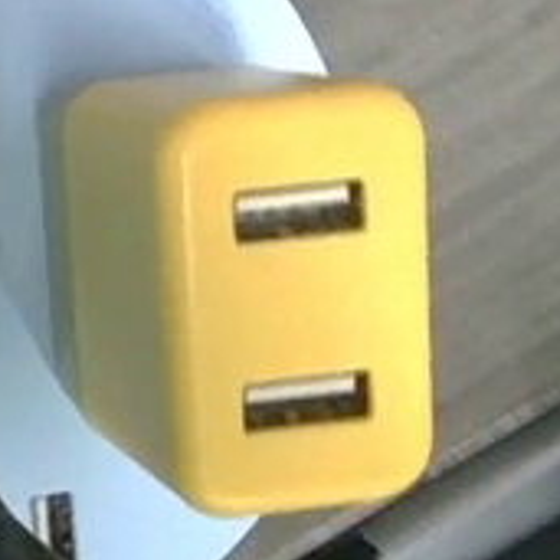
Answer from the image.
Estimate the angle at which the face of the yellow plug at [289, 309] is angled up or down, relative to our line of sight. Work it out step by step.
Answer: Normal (right, down, forward): [0.36, 0.16, -0.92]
Result: 11° down.
